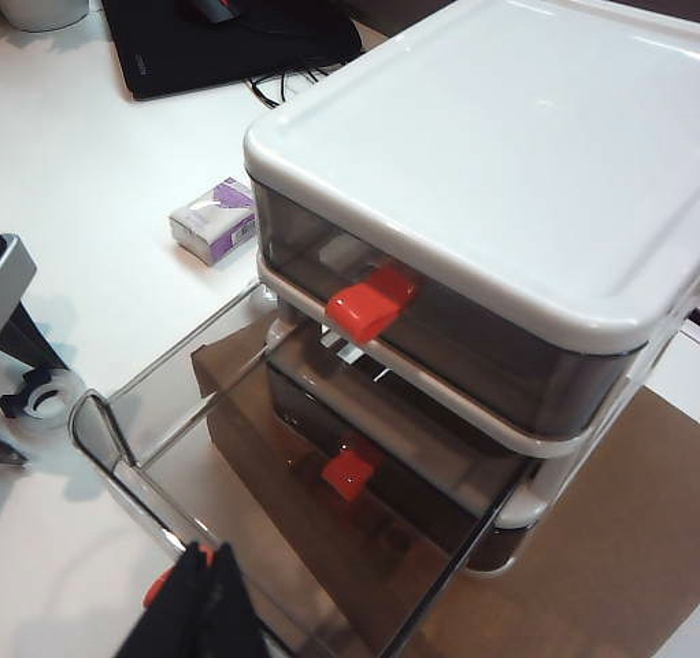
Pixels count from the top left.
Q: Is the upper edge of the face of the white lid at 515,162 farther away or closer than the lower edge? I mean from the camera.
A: Farther away.
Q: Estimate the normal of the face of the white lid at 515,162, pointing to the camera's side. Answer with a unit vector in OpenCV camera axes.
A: [0.05, -0.64, -0.76]
